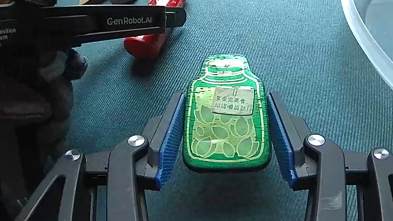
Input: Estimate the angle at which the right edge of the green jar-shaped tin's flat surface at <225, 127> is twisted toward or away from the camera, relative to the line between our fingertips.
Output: toward by 3°
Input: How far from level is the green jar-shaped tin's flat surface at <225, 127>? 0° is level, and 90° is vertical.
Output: 9°
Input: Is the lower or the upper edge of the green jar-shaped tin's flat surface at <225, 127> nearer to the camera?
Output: lower
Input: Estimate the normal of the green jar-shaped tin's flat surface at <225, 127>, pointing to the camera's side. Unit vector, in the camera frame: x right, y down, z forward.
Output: (-0.17, -0.37, -0.91)
